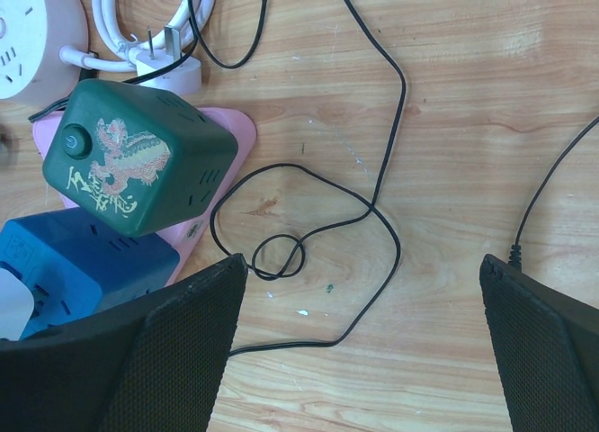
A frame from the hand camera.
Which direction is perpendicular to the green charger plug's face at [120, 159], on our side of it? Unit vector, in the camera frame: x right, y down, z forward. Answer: [-0.31, 0.19, -0.93]
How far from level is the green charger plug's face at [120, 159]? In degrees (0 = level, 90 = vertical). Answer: 13°
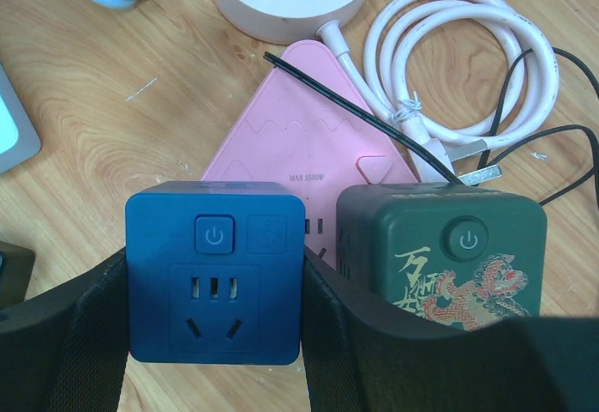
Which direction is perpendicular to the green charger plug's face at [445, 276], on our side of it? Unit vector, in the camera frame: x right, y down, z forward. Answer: [0.14, 0.02, -0.99]
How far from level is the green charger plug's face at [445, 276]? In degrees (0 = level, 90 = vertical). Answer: 4°
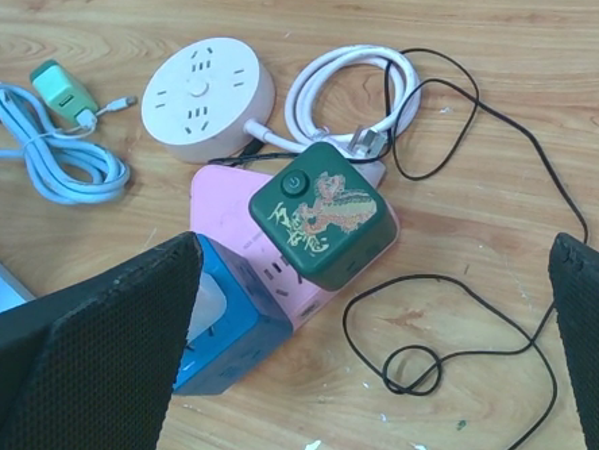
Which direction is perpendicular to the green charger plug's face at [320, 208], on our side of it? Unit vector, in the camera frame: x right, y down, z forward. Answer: [-0.28, -0.26, -0.92]
